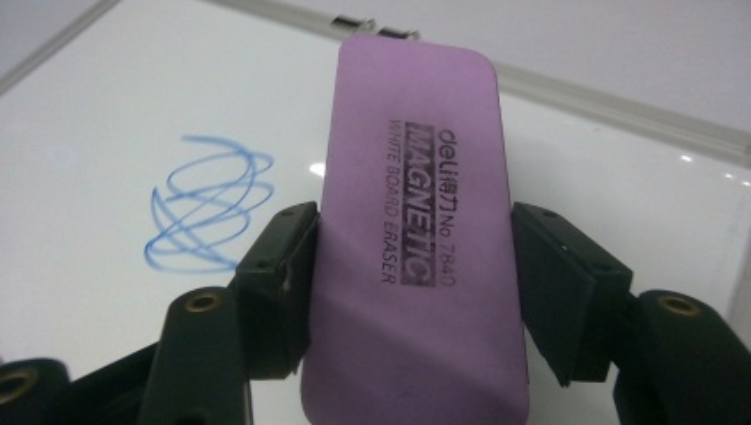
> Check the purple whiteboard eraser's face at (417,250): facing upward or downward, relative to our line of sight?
Upward.
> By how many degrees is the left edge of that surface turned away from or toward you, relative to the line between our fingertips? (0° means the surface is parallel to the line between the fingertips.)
2° toward me.
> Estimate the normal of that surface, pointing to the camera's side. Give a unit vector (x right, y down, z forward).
(0.05, -0.36, -0.93)
